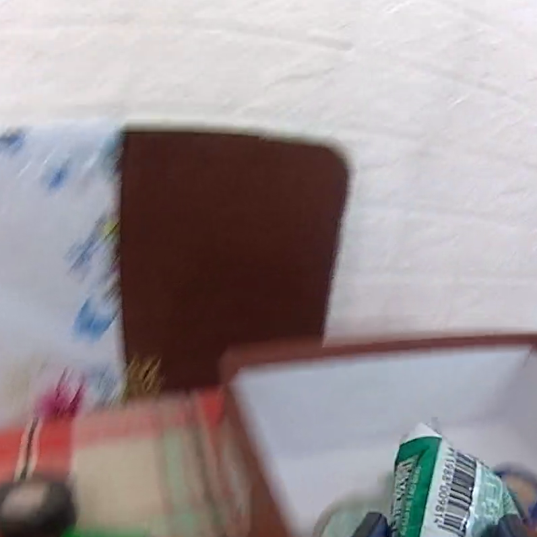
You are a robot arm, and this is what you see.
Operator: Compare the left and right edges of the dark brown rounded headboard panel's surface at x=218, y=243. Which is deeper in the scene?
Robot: right
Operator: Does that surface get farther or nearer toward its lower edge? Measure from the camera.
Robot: farther
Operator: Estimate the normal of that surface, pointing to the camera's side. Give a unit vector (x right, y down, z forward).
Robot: x=0.32, y=0.29, z=-0.90
